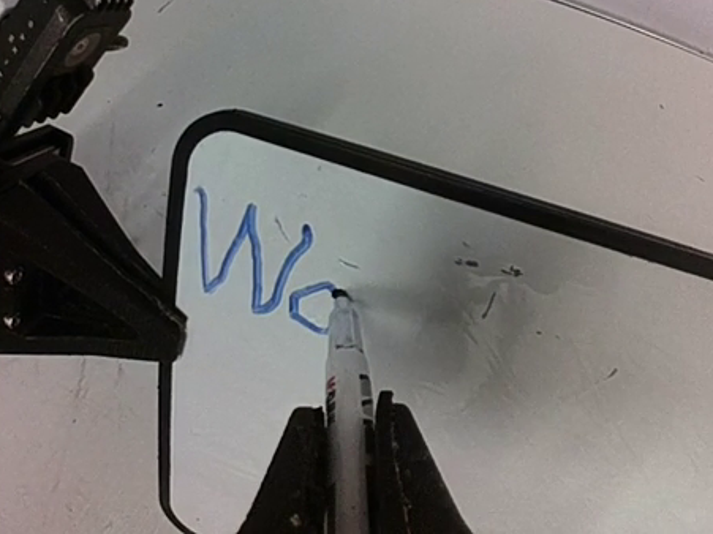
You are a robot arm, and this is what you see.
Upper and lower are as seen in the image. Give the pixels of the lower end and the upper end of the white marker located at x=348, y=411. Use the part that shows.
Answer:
x=351, y=533 and x=345, y=289
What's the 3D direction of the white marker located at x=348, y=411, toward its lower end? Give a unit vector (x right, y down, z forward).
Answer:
(0.03, 0.29, -0.96)
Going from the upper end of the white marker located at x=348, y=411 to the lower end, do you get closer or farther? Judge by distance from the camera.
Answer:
closer
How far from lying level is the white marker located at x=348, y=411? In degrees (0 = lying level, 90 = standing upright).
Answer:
45 deg
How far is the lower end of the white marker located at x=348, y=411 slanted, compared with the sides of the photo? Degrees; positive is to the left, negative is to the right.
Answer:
-1
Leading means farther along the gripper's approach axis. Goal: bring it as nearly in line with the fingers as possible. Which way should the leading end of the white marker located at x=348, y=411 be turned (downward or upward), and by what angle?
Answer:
turn it upward by 21 deg
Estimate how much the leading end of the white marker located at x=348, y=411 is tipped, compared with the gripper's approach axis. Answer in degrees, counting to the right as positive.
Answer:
-1
